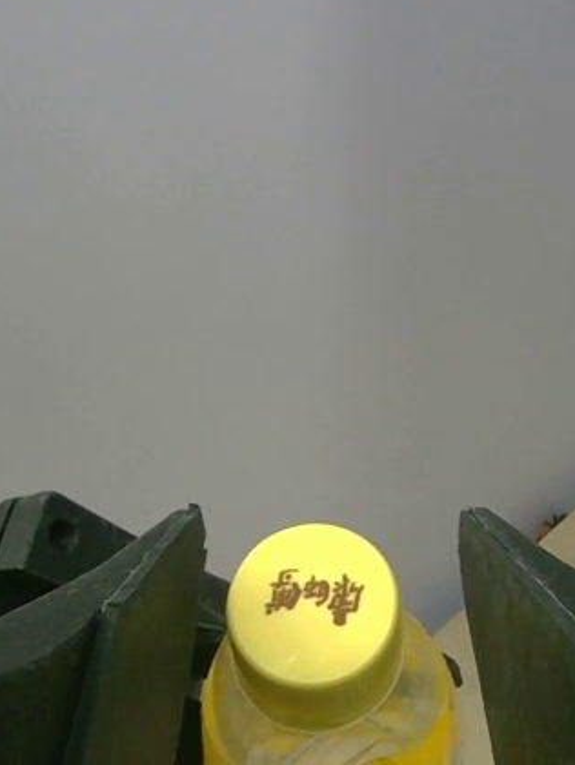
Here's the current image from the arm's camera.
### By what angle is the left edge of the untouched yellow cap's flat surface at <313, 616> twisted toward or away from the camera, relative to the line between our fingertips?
4° away

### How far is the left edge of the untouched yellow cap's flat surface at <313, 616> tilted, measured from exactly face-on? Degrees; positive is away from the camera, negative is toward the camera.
6

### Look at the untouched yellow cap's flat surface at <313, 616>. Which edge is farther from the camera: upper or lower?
upper

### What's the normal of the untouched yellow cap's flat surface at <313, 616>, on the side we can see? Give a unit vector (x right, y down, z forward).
[-0.11, -0.69, -0.71]

